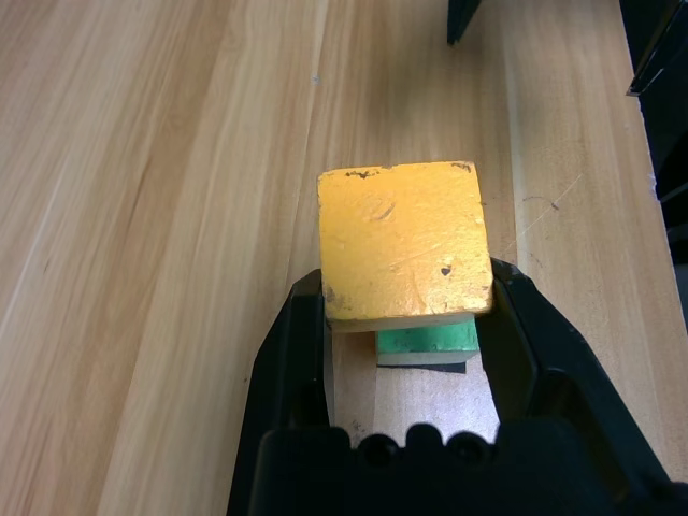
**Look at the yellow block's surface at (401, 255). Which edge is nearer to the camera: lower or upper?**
lower

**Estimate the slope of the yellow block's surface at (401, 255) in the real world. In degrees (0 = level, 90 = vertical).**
6 degrees

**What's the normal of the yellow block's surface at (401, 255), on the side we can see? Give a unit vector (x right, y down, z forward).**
(-0.09, -0.28, -0.96)

